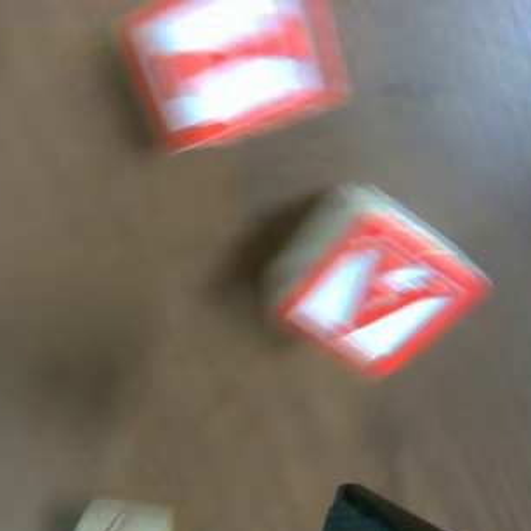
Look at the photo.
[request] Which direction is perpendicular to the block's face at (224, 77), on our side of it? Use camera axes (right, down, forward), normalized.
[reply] x=0.02, y=0.32, z=-0.95
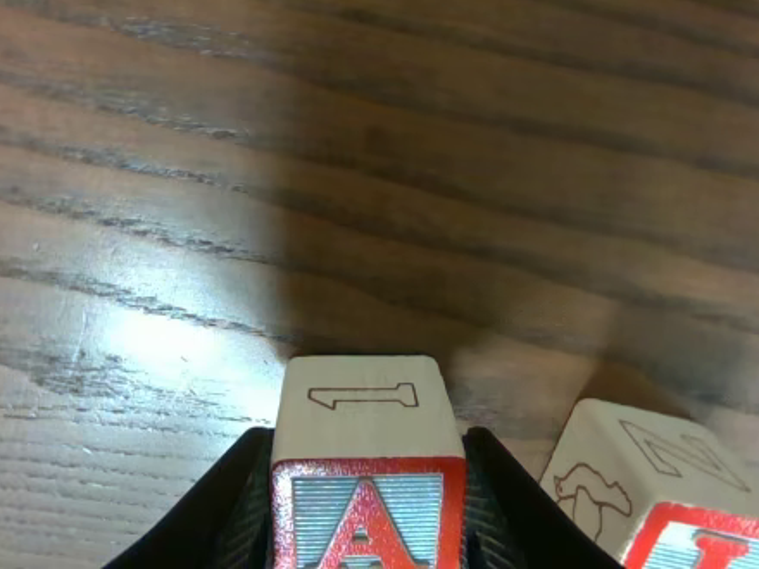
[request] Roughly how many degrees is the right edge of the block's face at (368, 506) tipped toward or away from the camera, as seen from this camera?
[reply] Away from the camera by 3°.
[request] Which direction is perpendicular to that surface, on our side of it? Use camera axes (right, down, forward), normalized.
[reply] x=0.07, y=0.34, z=-0.94
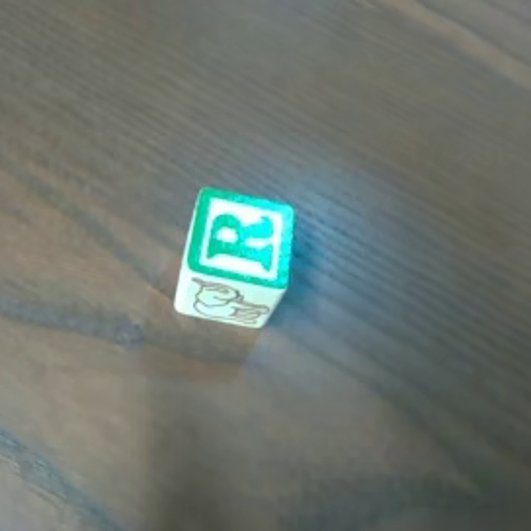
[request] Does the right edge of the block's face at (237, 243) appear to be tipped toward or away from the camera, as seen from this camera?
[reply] Away from the camera.
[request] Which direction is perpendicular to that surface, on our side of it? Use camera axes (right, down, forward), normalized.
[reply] x=0.22, y=-0.43, z=-0.88
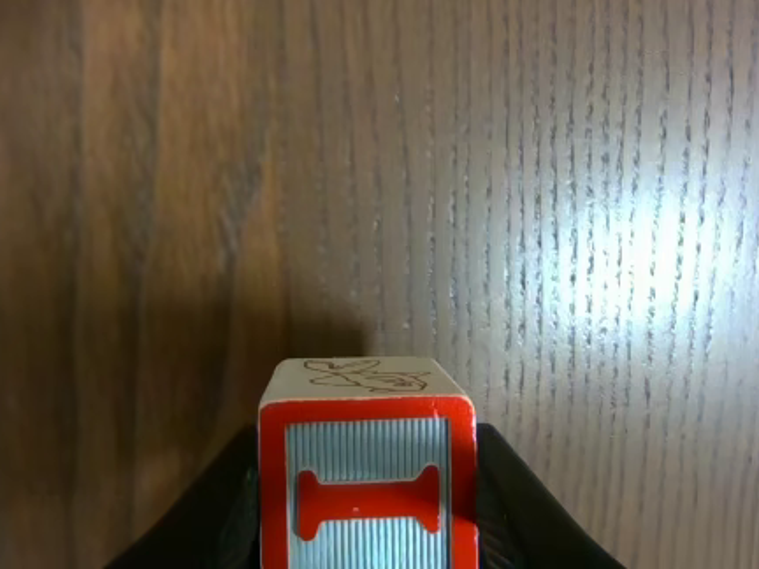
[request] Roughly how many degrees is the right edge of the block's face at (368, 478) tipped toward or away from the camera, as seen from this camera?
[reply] Away from the camera by 7°.
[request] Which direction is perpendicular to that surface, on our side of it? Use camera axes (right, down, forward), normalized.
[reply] x=0.14, y=0.06, z=-0.99
